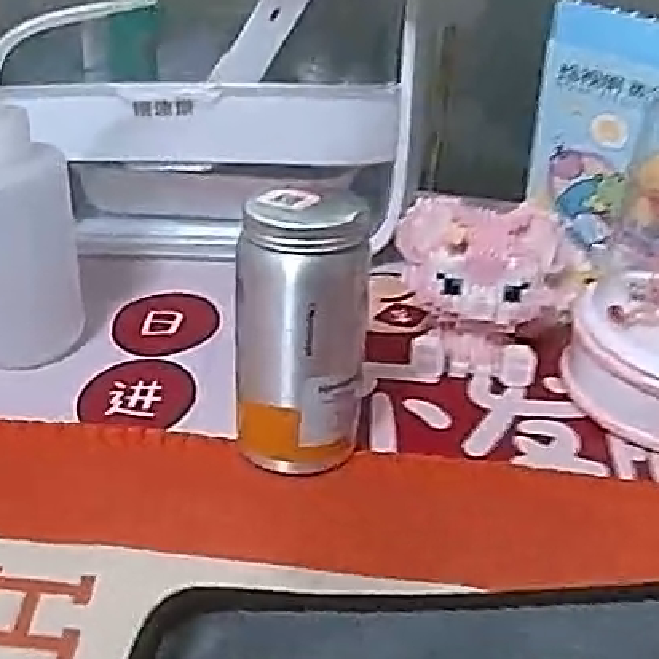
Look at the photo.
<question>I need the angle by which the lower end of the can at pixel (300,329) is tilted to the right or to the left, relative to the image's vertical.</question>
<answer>2 degrees to the left</answer>
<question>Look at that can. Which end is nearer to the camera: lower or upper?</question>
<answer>The upper end</answer>
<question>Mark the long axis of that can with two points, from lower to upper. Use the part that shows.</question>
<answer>(294,473) and (306,187)</answer>
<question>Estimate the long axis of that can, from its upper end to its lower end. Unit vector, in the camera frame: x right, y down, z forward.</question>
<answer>(-0.05, 0.91, 0.40)</answer>
